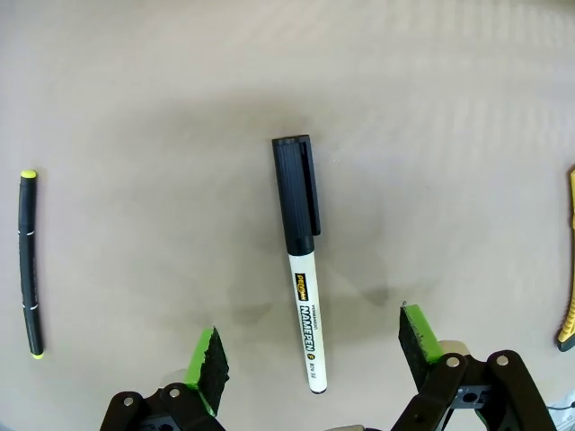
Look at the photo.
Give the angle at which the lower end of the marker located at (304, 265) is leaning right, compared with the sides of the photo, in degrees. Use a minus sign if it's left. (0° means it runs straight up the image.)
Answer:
6
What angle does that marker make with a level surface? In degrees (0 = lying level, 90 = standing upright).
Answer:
2 degrees
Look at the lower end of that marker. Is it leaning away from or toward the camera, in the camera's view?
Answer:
Away
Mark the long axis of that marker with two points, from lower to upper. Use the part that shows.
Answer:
(316, 393) and (290, 136)
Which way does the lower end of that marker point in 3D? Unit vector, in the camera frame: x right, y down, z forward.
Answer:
[0.11, 0.94, 0.31]
